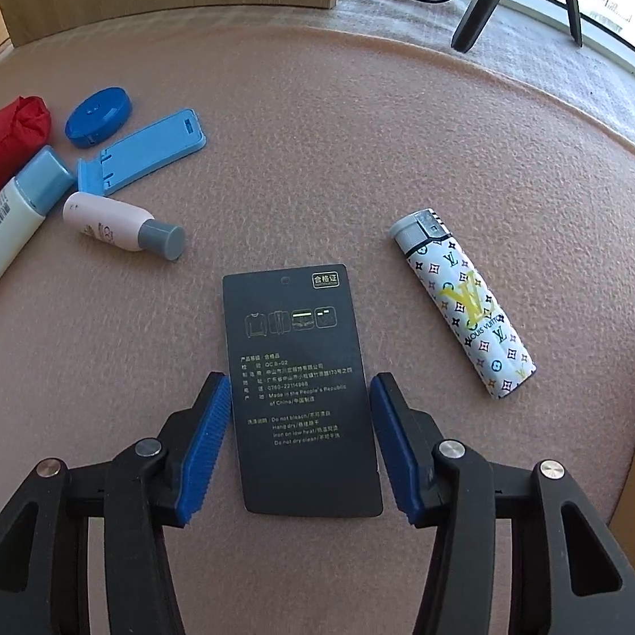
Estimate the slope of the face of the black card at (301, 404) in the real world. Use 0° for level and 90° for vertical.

1°

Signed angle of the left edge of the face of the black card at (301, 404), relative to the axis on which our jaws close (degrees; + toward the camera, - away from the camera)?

-4

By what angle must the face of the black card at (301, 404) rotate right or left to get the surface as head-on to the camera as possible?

Turn it right by 4°

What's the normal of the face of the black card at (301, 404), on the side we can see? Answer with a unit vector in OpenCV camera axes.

[-0.02, -0.25, -0.97]

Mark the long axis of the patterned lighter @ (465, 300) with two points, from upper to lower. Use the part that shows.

(408, 213) and (514, 391)

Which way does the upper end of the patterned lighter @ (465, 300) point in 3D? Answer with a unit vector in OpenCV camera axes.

[-0.44, -0.86, 0.25]

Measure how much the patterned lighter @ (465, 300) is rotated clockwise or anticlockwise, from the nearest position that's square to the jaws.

Anticlockwise by 31°

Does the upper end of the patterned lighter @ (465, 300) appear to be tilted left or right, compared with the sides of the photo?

Left

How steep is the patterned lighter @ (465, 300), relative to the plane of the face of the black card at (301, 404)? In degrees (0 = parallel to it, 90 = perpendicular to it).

1°

